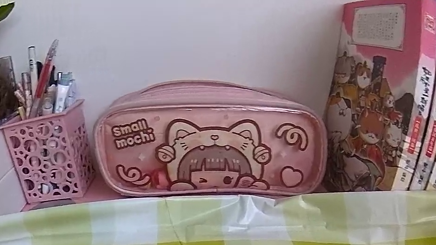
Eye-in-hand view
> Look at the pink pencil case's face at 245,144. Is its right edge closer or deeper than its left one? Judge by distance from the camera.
Deeper.
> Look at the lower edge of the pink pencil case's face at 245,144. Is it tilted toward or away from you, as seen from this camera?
Away.
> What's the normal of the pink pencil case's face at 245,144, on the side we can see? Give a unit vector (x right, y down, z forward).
x=0.19, y=0.17, z=-0.97
